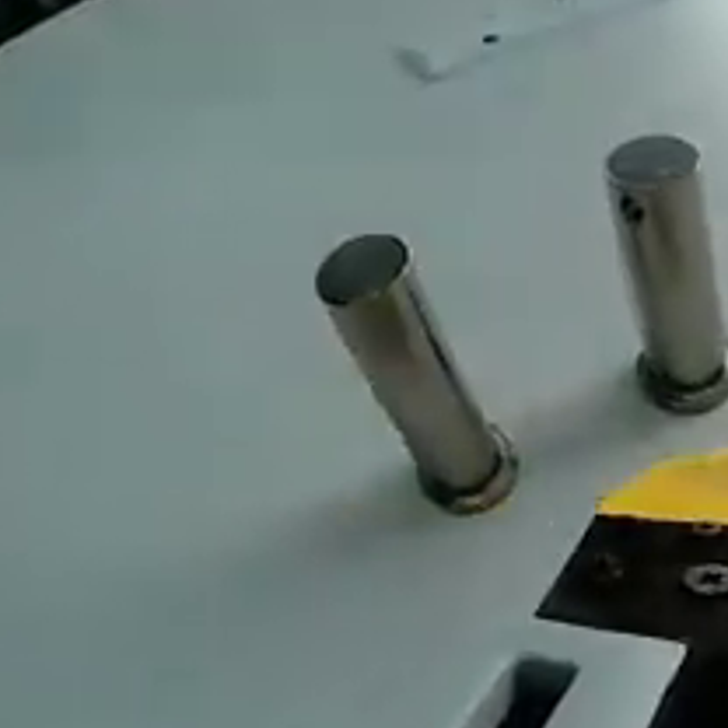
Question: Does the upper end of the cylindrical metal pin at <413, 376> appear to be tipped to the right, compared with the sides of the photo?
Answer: No.

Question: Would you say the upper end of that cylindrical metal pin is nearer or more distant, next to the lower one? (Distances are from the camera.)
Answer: Nearer.

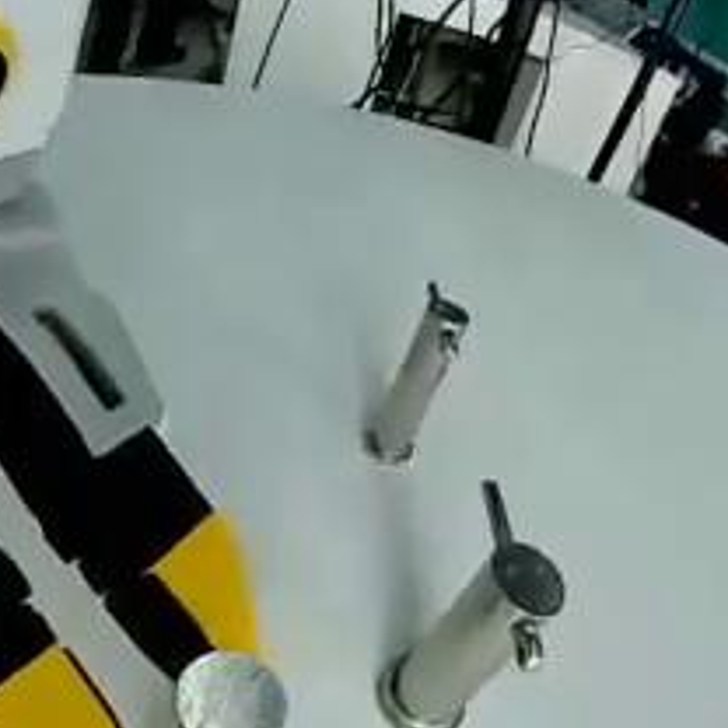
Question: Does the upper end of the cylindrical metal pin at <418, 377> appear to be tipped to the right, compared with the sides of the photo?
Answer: Yes.

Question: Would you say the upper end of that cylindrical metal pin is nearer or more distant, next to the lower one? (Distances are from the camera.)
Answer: Nearer.

